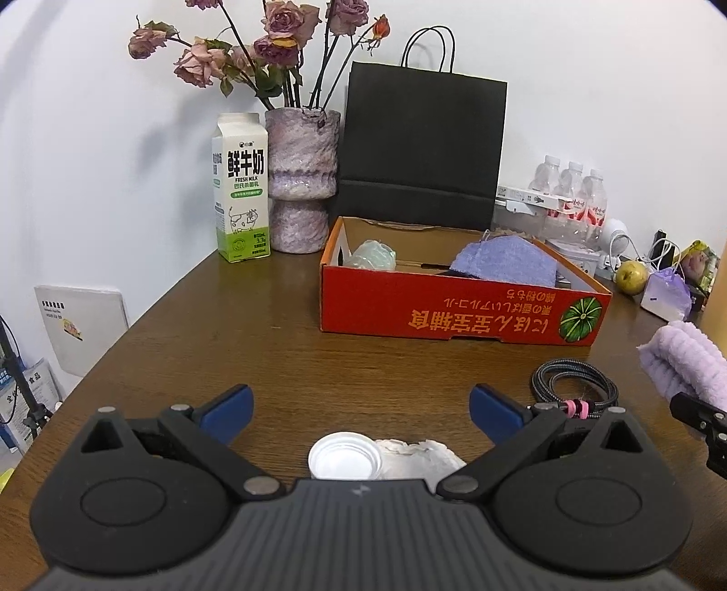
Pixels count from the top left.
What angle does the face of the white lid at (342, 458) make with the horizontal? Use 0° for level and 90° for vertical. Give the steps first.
Normal (right, down, forward): x=0.04, y=-0.91, z=-0.40
Up: x=0.07, y=-0.90, z=-0.42
Result: 2 degrees
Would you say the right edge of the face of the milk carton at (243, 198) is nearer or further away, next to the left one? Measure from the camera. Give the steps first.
Normal (right, down, forward): x=0.61, y=0.36, z=-0.71
Result: further away
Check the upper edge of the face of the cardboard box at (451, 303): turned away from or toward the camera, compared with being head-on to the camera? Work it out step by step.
Normal (right, down, forward): x=-0.02, y=0.46, z=-0.89
Result: toward the camera
